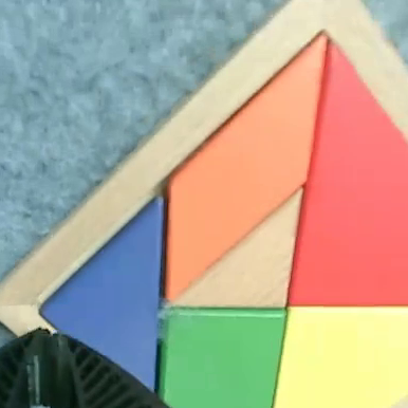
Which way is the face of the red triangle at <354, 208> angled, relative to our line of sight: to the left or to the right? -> Right.
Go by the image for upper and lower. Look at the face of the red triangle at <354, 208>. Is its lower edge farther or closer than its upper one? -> Farther.
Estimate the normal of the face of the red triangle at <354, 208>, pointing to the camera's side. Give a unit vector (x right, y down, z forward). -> x=0.23, y=0.23, z=-0.95
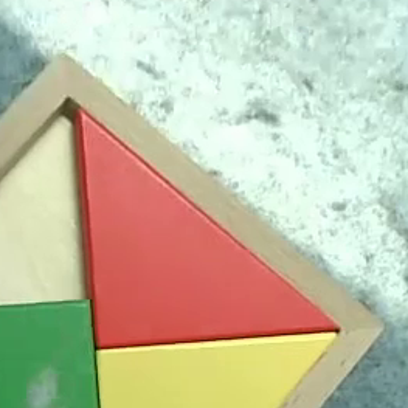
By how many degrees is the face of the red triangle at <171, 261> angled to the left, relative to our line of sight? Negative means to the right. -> -11
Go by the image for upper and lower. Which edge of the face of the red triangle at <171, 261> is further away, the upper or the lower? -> Upper.
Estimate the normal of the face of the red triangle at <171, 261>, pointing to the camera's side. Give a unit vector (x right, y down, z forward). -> x=0.23, y=-0.26, z=-0.94
